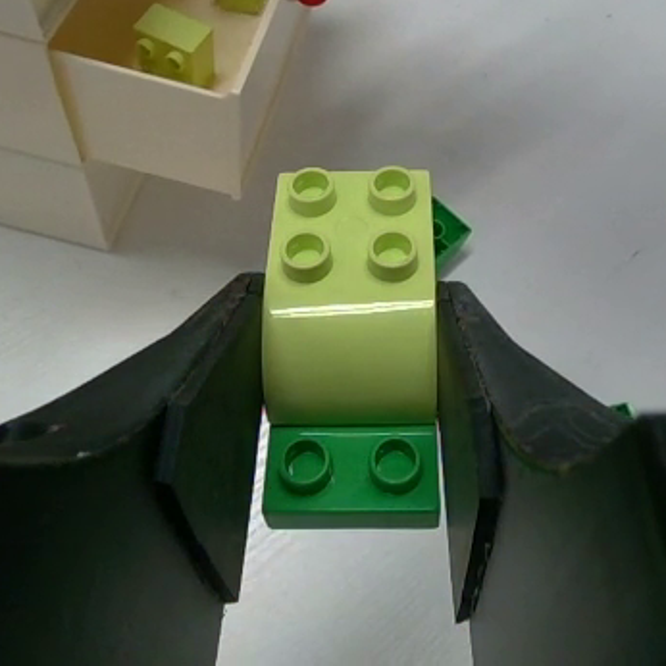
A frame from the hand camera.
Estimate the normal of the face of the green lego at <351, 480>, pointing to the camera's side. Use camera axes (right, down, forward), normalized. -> (-0.10, -0.39, -0.92)
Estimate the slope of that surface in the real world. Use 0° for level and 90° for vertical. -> 11°
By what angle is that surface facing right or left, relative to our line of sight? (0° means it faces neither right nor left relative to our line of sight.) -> left by 4°
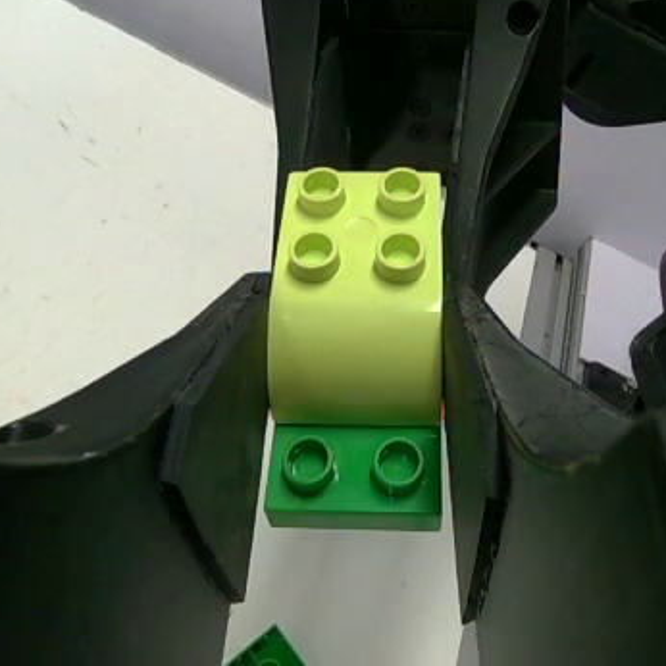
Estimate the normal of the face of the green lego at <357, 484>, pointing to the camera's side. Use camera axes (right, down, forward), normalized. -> (-0.08, -0.49, -0.87)
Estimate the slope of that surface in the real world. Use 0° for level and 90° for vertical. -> 27°
